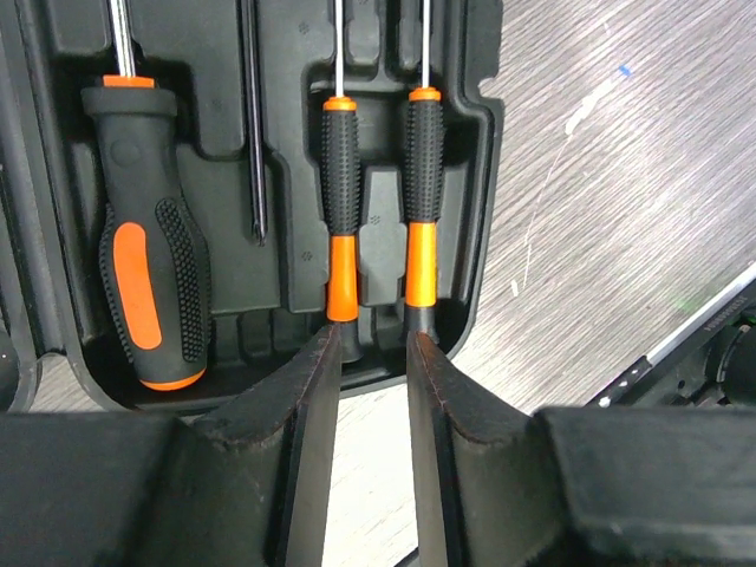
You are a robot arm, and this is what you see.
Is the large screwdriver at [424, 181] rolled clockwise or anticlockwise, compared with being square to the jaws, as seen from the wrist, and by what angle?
0°

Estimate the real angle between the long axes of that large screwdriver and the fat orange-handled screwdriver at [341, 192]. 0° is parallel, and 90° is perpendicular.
1°

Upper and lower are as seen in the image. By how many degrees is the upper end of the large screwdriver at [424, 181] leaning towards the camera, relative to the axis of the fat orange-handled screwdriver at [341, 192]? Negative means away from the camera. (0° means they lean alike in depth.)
-1

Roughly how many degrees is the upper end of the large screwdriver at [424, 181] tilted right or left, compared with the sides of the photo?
2° right

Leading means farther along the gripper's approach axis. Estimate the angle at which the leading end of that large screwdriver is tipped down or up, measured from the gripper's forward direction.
54° up

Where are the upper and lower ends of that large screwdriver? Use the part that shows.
[429, 0] and [419, 338]

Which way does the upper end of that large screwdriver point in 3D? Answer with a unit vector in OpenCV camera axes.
x=0.01, y=-0.97, z=-0.25

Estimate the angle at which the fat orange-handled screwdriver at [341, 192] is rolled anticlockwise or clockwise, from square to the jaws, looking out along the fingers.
1° anticlockwise

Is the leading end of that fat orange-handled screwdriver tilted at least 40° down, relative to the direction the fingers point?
nope

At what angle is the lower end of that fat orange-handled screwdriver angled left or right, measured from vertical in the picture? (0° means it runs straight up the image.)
1° right

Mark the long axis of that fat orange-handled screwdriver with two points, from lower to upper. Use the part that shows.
[344, 361] and [337, 0]

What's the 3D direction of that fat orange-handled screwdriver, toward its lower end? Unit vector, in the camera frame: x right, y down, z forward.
x=0.00, y=0.96, z=0.27

